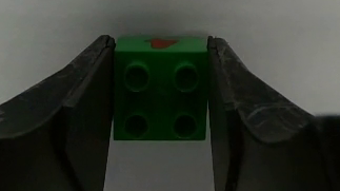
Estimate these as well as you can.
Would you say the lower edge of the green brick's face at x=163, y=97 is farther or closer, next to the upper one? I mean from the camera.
farther
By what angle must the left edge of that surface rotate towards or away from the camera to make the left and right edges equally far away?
0°
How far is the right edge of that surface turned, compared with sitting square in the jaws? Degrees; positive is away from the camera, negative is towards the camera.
2
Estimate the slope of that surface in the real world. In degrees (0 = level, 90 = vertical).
1°
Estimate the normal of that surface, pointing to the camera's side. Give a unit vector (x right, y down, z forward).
x=0.01, y=0.42, z=-0.91
